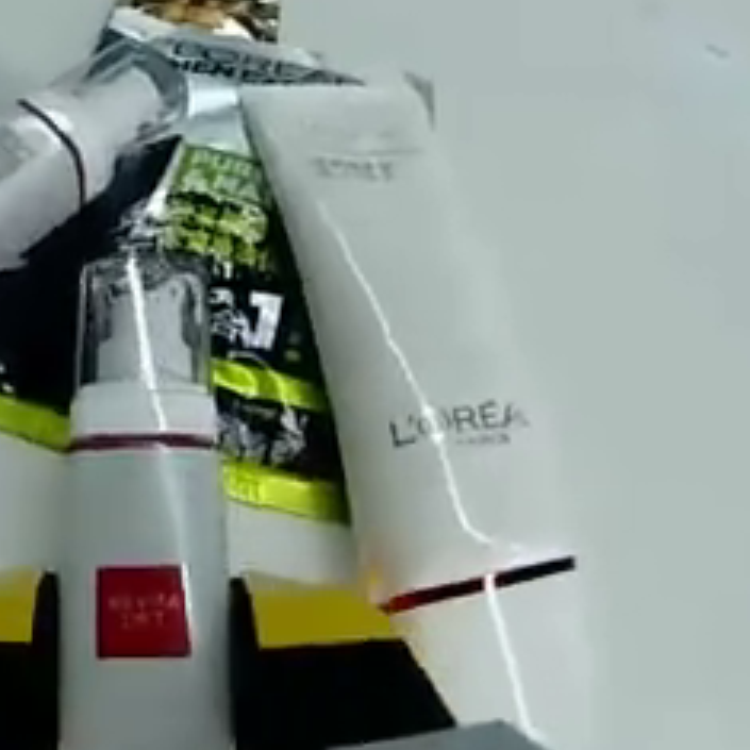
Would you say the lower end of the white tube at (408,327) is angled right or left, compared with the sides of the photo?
right
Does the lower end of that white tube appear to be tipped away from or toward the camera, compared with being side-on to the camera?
toward
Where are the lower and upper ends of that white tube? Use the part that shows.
(471,597) and (317,63)
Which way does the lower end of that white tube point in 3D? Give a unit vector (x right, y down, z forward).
[0.20, 0.83, -0.52]
